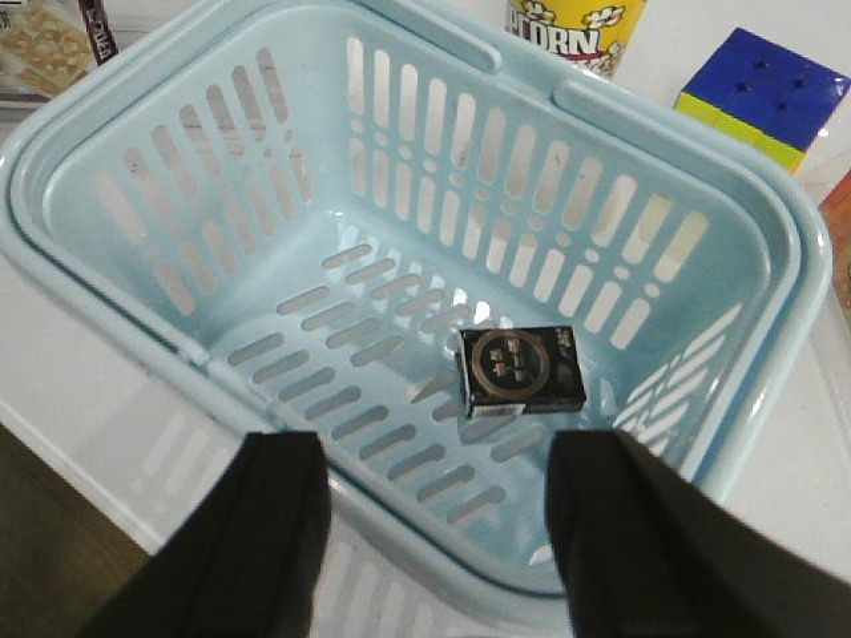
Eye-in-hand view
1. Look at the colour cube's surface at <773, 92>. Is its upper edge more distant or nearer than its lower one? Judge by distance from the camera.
More distant
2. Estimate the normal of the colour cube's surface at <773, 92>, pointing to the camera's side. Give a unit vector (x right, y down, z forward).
x=0.05, y=-0.47, z=-0.88
